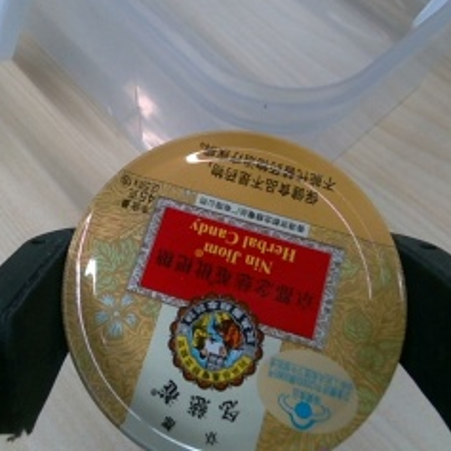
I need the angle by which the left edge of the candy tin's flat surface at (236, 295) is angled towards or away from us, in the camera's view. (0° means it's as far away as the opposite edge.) towards by 6 degrees
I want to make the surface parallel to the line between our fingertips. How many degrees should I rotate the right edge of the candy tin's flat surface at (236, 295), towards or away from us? turn it away from us by 1 degree
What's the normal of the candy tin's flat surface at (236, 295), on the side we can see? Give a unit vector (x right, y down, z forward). (0.09, -0.19, -0.98)
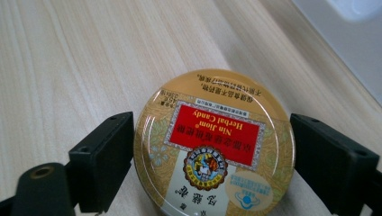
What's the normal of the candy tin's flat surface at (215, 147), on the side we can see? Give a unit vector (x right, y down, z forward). (-0.03, -0.30, -0.95)
